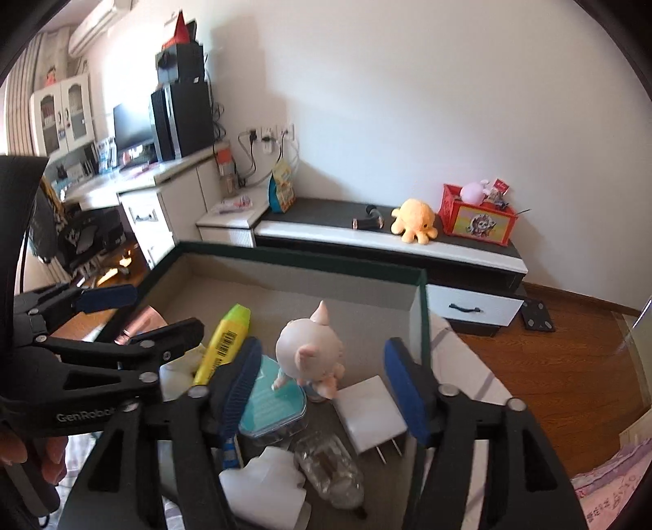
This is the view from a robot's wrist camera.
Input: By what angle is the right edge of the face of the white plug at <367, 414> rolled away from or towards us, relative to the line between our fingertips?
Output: 2° away
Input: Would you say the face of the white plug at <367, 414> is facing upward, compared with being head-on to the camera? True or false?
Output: true
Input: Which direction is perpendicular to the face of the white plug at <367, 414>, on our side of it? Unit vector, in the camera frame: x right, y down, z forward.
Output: [0.04, -0.79, -0.61]
